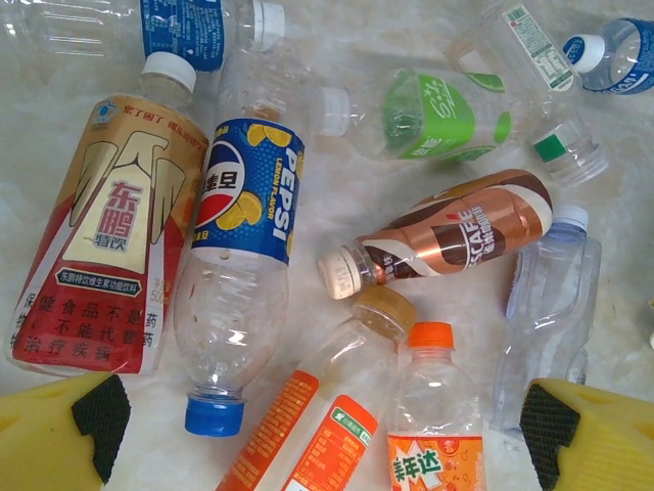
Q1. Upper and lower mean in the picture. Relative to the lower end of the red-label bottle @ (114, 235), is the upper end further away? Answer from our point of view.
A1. Yes.

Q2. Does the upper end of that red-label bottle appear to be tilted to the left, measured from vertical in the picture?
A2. No.

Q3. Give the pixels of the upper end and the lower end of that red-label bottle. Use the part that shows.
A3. (160, 104) and (66, 376)

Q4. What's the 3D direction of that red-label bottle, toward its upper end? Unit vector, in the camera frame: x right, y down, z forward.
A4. [0.17, -0.94, 0.31]

